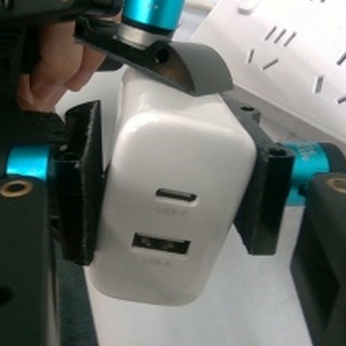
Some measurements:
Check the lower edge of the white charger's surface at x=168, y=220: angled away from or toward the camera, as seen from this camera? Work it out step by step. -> Normal (right, down, forward): x=0.06, y=0.41, z=-0.91
Result: away
